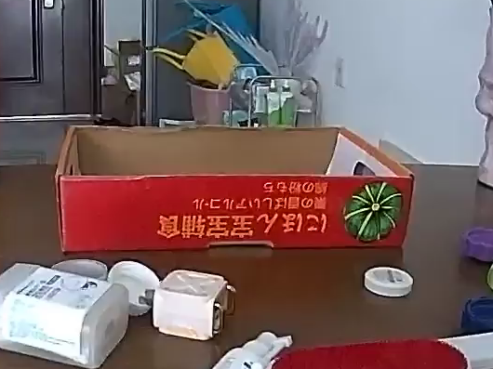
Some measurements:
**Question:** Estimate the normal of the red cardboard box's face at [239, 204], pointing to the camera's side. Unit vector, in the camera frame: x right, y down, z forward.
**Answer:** x=0.18, y=0.33, z=-0.93

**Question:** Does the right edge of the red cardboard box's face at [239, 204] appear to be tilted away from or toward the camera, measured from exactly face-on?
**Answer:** away

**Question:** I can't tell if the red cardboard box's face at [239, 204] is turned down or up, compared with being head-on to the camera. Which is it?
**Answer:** down

